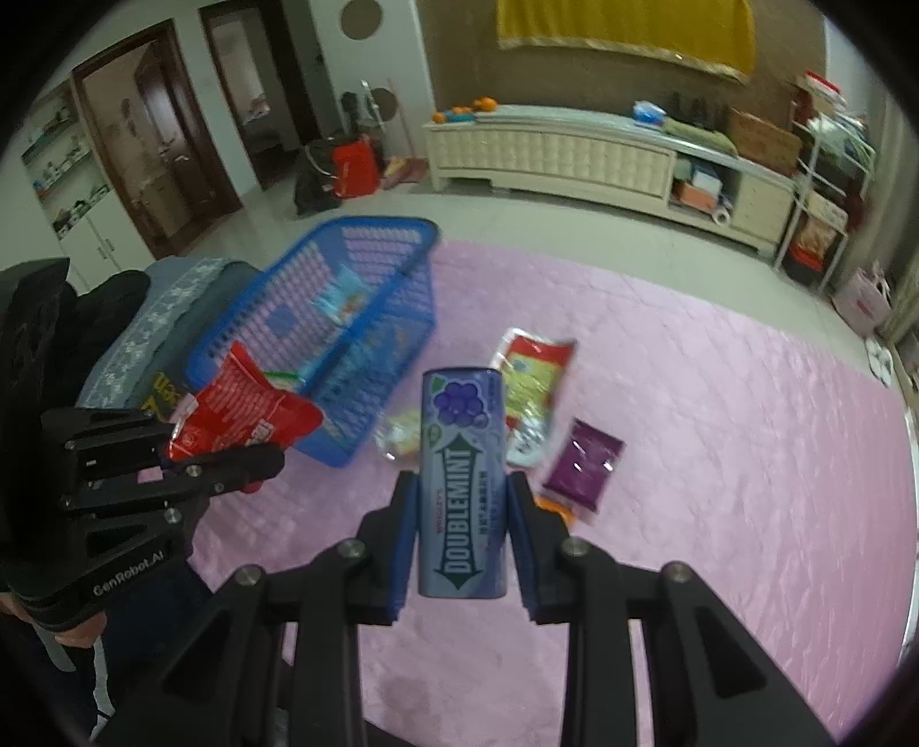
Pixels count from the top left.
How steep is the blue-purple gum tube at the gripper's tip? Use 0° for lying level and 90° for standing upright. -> 17°.
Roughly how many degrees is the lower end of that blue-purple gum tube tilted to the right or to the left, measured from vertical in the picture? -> To the right by 1°.
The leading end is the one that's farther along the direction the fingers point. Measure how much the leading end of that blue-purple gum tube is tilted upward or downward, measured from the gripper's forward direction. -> Upward by 57°.
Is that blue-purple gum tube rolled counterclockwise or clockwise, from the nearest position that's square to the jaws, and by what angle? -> Counterclockwise by 1°.
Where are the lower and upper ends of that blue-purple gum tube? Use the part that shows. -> 464,598 and 461,368
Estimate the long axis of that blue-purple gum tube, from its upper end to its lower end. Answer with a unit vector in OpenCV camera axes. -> [0.01, 0.94, -0.35]
